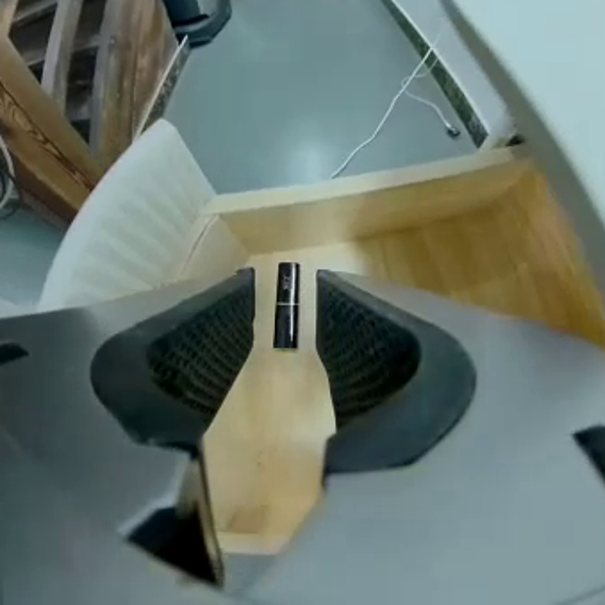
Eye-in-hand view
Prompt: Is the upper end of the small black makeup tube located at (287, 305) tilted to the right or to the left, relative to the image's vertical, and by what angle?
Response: 2° right

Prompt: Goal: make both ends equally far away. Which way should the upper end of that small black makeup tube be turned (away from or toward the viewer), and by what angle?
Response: turn it 5° toward the viewer

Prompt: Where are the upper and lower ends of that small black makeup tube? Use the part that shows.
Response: (289, 262) and (286, 349)

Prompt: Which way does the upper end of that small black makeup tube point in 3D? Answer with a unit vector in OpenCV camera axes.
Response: [0.02, -1.00, 0.09]

